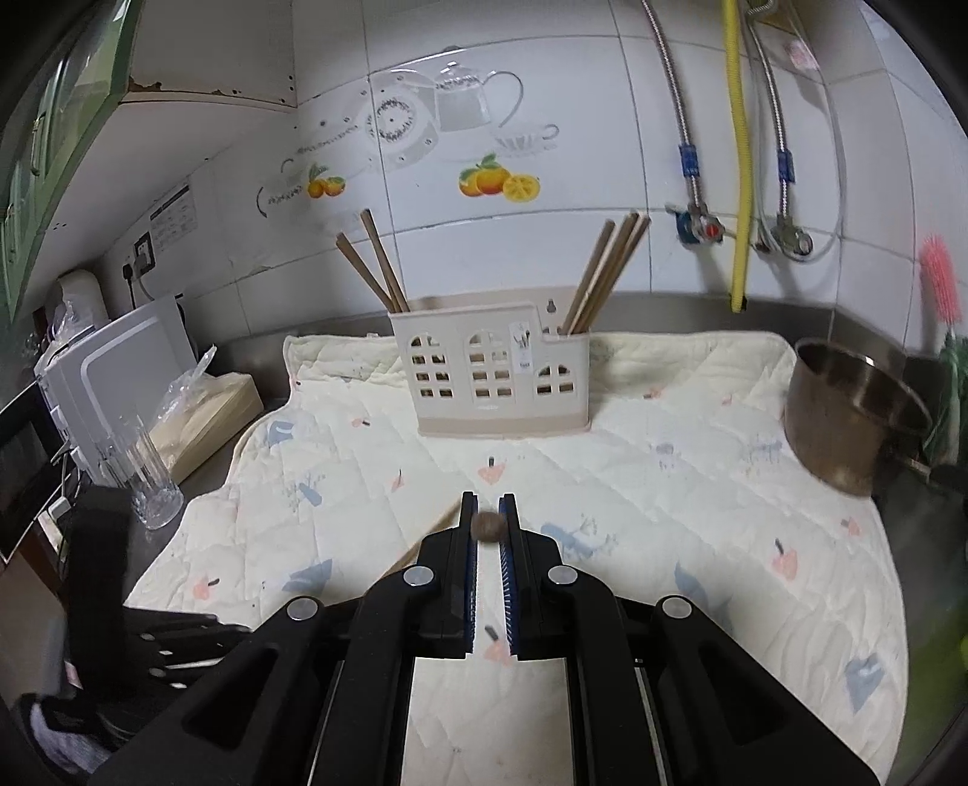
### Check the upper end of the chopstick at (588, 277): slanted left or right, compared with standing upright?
Right.

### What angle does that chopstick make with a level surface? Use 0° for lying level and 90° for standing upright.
57 deg.

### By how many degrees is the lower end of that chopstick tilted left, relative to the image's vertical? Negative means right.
23

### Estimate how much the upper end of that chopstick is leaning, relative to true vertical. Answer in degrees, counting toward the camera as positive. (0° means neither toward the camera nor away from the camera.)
26

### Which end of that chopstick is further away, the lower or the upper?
Lower.

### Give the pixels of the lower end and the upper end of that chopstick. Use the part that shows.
(562, 334) and (612, 220)

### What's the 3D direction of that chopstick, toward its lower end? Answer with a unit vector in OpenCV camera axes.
x=-0.14, y=0.55, z=0.83

